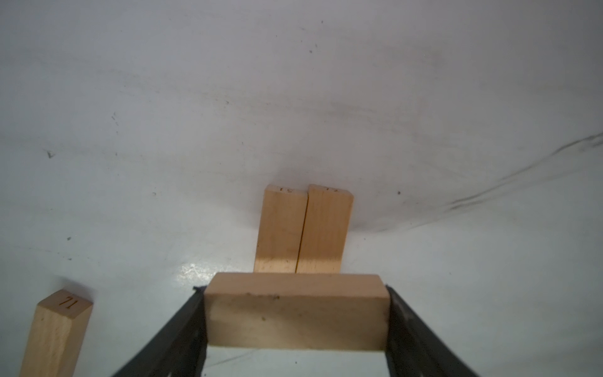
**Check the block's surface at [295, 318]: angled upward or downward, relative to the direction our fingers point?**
Upward

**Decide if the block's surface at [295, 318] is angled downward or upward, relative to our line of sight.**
Downward

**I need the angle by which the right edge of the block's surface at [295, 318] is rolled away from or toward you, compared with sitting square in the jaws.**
3° toward me

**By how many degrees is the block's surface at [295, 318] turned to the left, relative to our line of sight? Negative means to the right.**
3

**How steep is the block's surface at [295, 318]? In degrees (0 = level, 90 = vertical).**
1°

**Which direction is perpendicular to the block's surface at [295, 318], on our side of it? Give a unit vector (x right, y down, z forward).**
[-0.01, 0.22, -0.98]

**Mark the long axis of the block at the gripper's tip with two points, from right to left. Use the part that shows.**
[393, 315] and [201, 311]

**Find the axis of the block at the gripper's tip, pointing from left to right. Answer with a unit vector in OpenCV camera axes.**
[1.00, -0.01, -0.01]

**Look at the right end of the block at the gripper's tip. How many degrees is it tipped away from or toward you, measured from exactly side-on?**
2° toward me

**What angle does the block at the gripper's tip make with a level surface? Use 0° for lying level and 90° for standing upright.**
0°

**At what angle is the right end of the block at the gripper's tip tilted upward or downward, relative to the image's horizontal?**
1° downward

